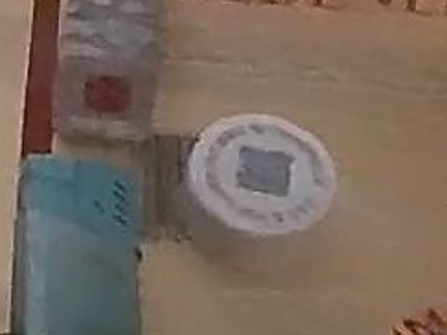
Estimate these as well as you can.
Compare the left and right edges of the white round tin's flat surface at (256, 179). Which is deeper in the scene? Right
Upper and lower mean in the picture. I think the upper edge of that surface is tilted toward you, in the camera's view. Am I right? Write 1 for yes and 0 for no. 0
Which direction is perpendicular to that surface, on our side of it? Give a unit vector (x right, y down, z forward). [0.14, -0.58, -0.80]
